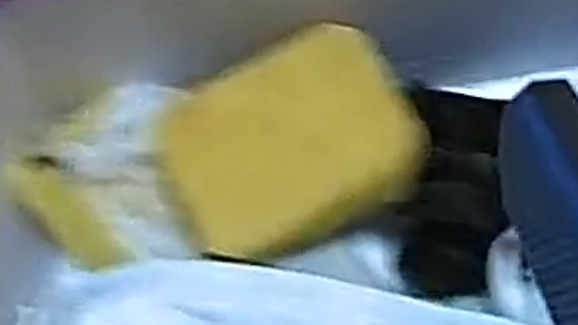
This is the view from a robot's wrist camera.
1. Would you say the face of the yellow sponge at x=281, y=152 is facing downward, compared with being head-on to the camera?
No.
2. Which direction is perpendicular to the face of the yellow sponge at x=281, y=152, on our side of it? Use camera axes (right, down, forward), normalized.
x=-0.15, y=-0.13, z=-0.98
